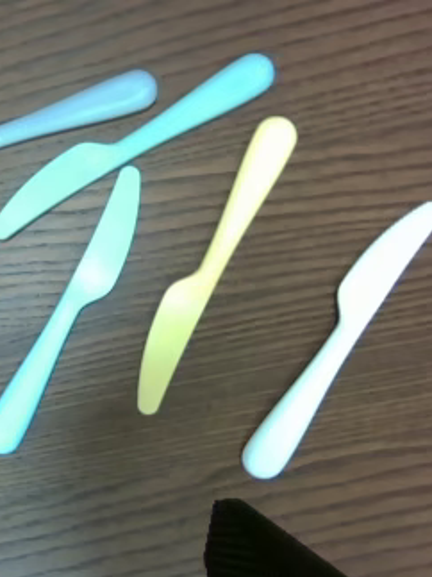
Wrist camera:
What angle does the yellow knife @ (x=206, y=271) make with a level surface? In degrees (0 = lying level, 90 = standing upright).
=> 0 degrees
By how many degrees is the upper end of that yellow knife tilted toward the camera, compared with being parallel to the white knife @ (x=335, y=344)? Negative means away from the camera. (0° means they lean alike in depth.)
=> 2
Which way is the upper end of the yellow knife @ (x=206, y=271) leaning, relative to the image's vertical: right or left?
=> right
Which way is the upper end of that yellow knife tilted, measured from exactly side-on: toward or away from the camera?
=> away
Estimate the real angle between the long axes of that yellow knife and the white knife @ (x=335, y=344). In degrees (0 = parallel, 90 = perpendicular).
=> 2 degrees
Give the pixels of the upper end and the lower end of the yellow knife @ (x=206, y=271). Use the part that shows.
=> (x=289, y=120) and (x=132, y=406)
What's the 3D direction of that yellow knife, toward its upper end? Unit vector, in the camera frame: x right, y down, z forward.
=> x=0.46, y=-0.88, z=0.14
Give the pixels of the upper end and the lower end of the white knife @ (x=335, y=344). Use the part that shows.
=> (x=422, y=197) and (x=256, y=477)
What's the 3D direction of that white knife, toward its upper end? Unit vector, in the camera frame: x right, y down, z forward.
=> x=0.48, y=-0.86, z=0.17
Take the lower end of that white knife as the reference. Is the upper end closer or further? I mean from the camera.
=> further
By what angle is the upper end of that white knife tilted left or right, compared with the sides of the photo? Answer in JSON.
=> {"direction": "right", "degrees": 31}
